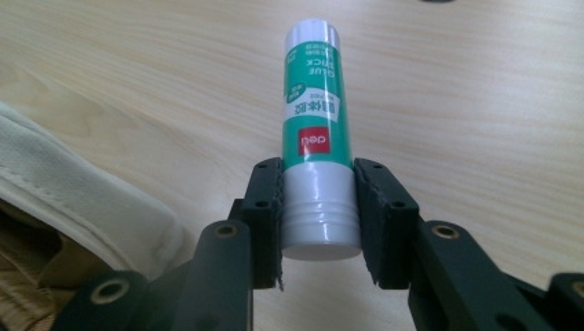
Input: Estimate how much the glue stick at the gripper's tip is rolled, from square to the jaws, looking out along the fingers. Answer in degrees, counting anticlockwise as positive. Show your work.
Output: Ends: upper 308,19; lower 326,259
Axis, lower to upper (right, down, forward): (-0.04, -0.95, 0.30)
Fingers: (-0.01, -0.31, 0.95)
Result: 3
